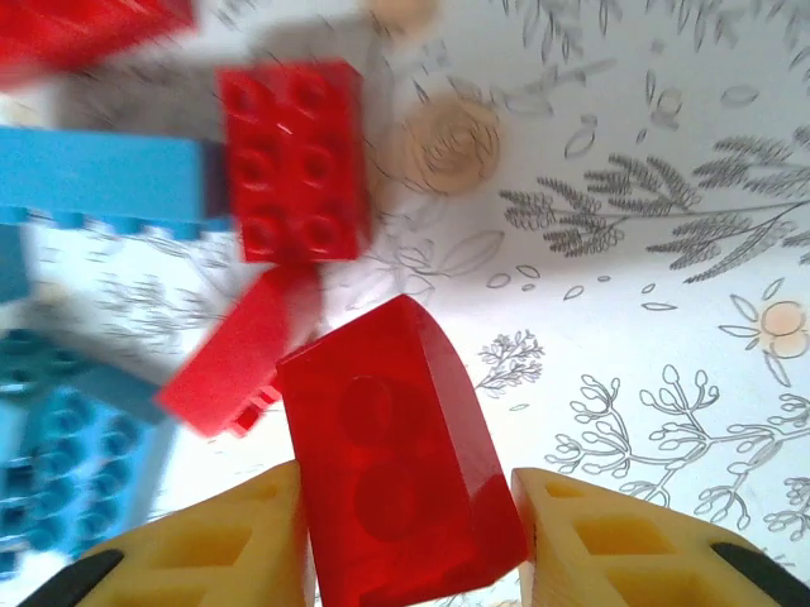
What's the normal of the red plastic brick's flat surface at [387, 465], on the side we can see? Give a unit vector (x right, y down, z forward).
(-0.26, -0.24, -0.94)
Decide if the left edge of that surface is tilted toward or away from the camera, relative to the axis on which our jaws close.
away
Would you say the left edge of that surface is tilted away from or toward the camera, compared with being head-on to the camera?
away
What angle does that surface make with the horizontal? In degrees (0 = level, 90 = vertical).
30°
